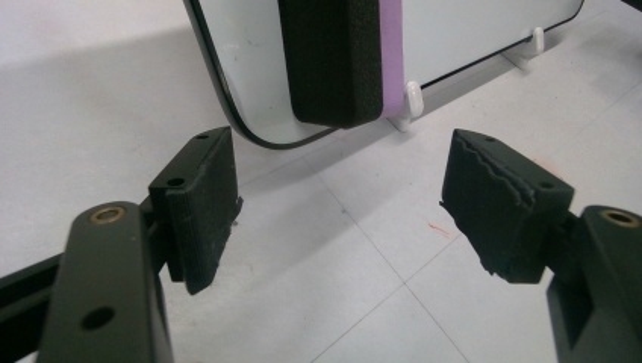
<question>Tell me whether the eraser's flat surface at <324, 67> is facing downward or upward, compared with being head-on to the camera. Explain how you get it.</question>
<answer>Normal (right, down, forward): [-0.76, 0.31, -0.57]
Result: down</answer>
